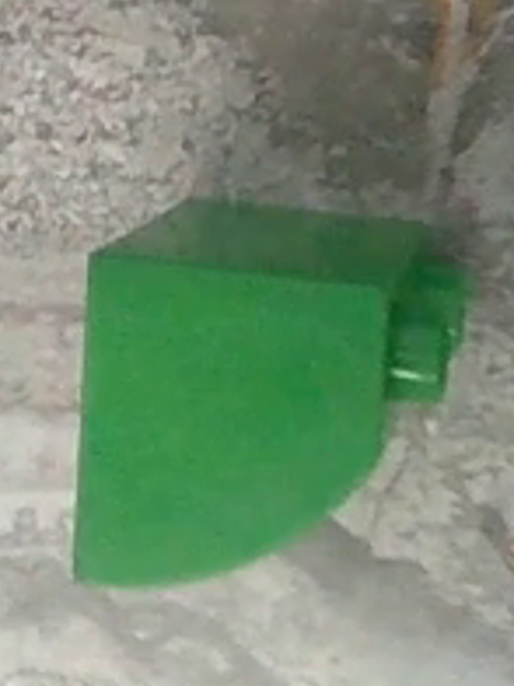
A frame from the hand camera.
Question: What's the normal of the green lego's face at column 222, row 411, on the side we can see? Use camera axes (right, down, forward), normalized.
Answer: x=-0.25, y=0.26, z=-0.93

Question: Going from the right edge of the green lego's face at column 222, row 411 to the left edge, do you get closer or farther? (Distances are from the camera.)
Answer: Farther

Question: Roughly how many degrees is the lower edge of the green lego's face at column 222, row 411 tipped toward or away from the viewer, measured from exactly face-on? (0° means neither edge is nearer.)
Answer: 18° away

